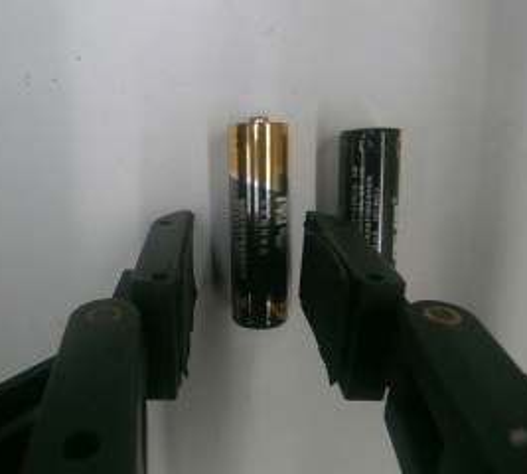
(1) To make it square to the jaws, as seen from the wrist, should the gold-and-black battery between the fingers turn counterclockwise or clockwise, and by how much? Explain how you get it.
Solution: Ends: upper (256, 117); lower (259, 328)
Axis, lower to upper (right, down, forward): x=-0.01, y=-0.98, z=-0.19
Fingers: x=-0.11, y=-0.31, z=0.94
Result: turn it clockwise by 2 degrees
